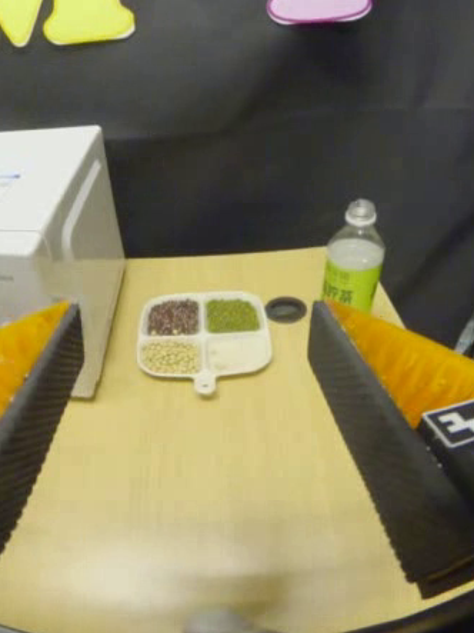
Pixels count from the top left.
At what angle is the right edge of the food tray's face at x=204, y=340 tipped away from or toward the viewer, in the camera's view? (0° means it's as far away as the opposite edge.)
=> Toward the viewer by 6 degrees
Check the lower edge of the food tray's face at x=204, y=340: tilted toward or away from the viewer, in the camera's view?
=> Toward the viewer
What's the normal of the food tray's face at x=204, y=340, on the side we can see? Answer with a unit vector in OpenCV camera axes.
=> x=-0.04, y=-0.70, z=-0.71
